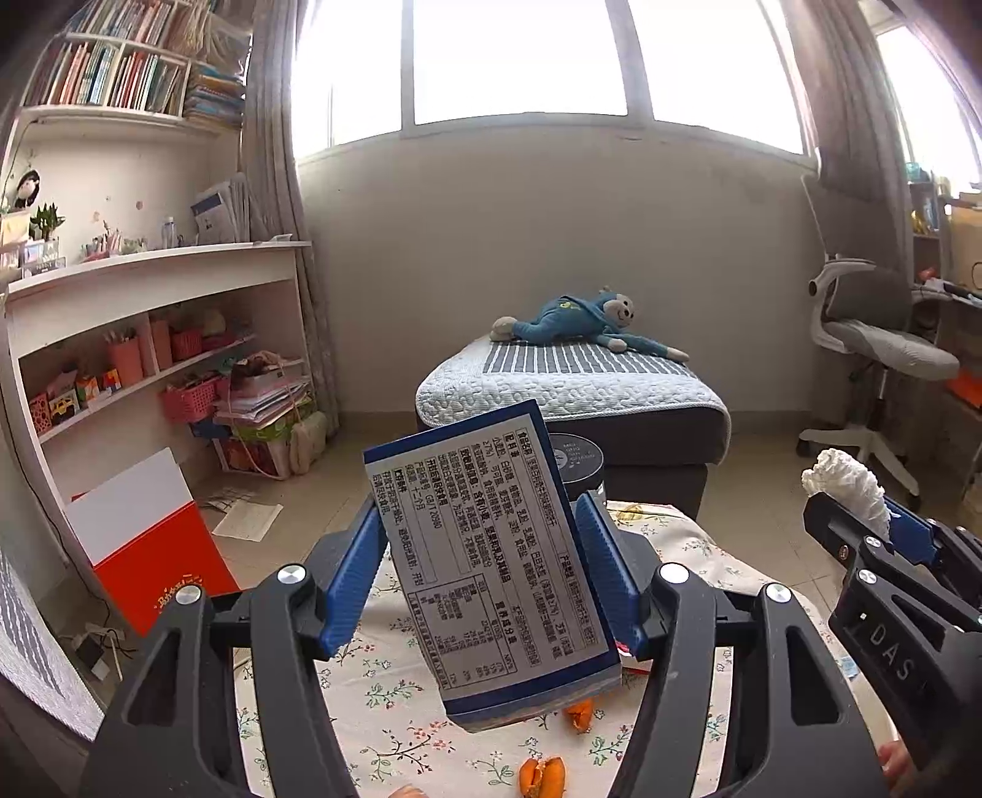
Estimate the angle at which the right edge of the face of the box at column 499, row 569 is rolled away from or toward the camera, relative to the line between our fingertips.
Toward by 1 deg

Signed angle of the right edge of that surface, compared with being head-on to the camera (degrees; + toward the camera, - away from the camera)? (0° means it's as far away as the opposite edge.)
-2

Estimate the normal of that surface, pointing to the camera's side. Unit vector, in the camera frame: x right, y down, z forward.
(0.02, -0.33, -0.95)

